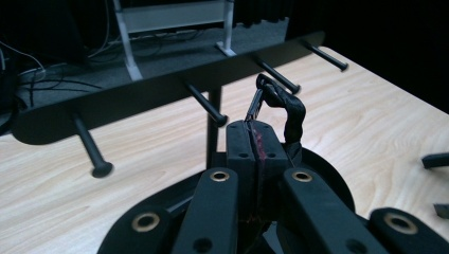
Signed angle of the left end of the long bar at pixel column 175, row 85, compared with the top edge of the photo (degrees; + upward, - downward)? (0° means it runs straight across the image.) -17
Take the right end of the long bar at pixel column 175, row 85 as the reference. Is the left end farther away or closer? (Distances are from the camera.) closer
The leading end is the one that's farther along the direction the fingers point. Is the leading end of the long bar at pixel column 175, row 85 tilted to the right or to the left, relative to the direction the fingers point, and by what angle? 54° right
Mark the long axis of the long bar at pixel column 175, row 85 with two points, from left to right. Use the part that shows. column 13, row 134 and column 309, row 45
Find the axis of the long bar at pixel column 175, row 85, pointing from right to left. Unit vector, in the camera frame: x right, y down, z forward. (-0.80, 0.36, -0.48)
